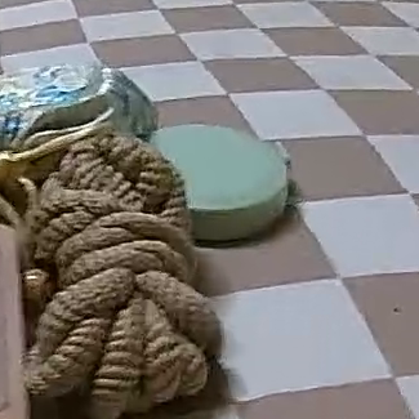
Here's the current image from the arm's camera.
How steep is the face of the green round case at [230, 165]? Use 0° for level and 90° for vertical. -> 6 degrees
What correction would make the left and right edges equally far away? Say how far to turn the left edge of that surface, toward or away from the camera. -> turn it 4 degrees away from the camera
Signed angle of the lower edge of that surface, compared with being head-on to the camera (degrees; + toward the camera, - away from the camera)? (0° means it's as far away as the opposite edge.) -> 57
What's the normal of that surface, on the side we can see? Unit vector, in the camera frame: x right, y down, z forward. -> [0.03, -0.81, -0.59]
